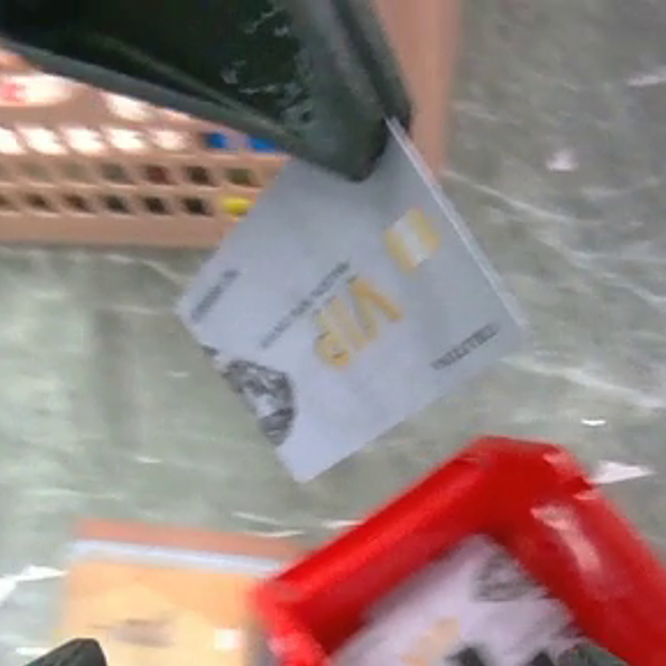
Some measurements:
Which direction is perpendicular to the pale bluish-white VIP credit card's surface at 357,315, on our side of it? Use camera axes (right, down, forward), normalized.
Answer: [-0.63, 0.38, -0.68]
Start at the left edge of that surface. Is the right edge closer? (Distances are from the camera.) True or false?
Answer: True.
